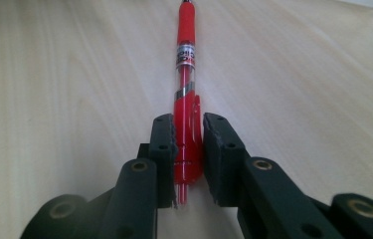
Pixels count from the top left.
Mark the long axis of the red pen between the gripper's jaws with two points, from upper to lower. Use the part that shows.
<185, 0> and <188, 204>
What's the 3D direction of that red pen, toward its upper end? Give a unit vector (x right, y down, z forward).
x=-0.01, y=-0.90, z=0.44
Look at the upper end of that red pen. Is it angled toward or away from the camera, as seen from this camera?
Away from the camera.
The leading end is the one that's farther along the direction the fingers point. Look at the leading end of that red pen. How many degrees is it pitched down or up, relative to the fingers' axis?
Up by 46°.
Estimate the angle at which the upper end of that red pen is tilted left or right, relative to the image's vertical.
Left by 1°.
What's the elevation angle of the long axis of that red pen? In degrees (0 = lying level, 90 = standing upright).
1°.
